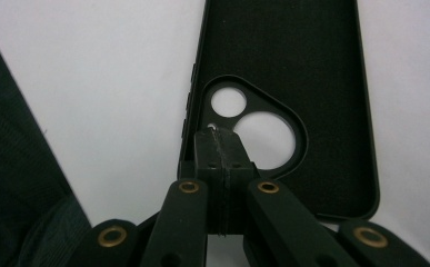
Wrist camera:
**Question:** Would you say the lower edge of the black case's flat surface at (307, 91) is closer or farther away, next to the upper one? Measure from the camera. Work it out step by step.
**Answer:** Normal (right, down, forward): x=-0.02, y=-0.31, z=-0.95
Result: Closer

